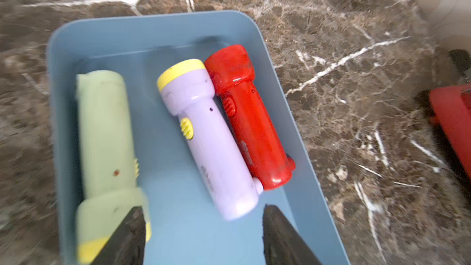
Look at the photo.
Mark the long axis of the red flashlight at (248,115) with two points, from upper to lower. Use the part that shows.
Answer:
(224,48) and (275,188)
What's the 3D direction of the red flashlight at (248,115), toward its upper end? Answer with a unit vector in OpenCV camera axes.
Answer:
[-0.34, -0.94, -0.03]
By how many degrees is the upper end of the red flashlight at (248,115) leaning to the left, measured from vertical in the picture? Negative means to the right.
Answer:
20
